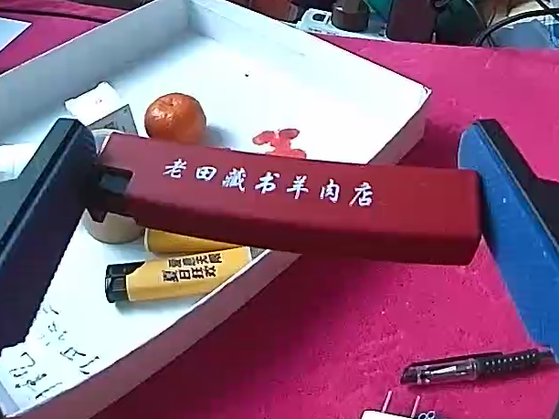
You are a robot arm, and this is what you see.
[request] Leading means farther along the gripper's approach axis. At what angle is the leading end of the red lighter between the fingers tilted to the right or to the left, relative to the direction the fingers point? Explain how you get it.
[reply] Ends: left <94, 170>; right <485, 224>
Axis, right to left (right, down, forward): [-0.97, -0.14, 0.22]
Fingers: [0.00, -0.63, 0.78]
Result: 75° to the left
